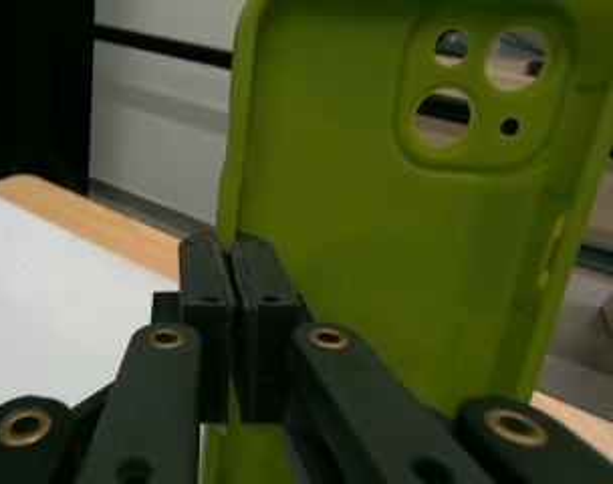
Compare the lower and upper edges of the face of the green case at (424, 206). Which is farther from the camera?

lower

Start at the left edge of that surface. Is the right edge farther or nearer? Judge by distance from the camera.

farther

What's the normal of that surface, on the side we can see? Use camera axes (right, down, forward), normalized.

[0.21, 0.22, -0.95]

